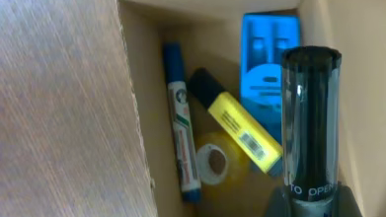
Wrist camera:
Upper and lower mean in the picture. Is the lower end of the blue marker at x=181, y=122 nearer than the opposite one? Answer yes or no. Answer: Yes.
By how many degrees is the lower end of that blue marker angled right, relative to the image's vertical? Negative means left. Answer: 7
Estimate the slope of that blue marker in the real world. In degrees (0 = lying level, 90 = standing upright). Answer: 14°.
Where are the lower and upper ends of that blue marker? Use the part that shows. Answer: x=191, y=202 and x=171, y=43
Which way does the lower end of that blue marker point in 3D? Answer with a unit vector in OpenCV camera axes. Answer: (0.14, 0.96, -0.23)
